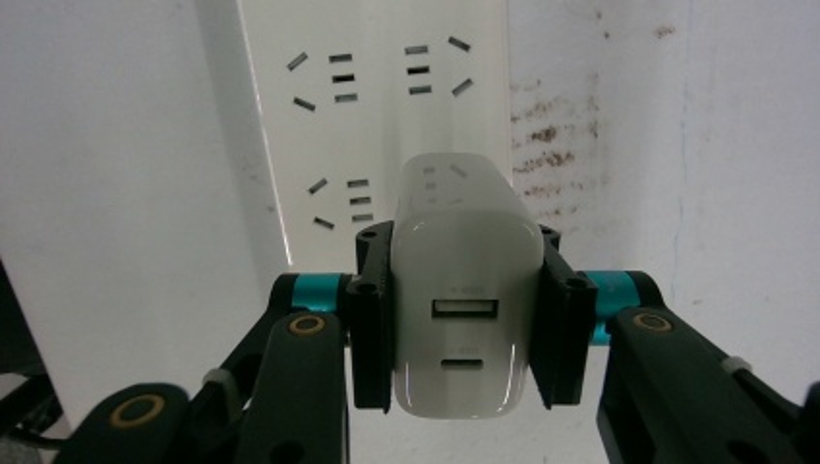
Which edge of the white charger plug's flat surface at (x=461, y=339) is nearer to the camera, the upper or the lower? the upper edge
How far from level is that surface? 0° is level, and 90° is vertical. 3°
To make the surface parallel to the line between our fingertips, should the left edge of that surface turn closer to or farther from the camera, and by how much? turn it closer to the camera by 1°
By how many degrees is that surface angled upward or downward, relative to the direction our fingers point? 0°
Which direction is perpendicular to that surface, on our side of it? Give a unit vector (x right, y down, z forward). (0.00, 0.30, -0.95)
